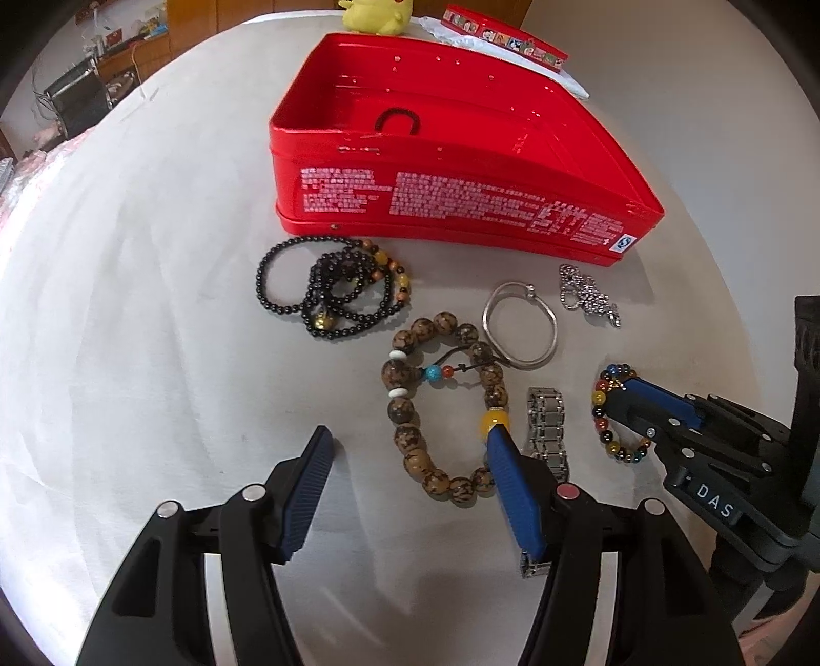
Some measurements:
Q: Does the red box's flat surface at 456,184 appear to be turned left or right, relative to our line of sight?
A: right
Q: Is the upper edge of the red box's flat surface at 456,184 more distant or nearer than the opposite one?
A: nearer
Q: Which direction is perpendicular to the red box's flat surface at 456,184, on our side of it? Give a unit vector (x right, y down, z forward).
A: (0.09, 0.91, -0.42)
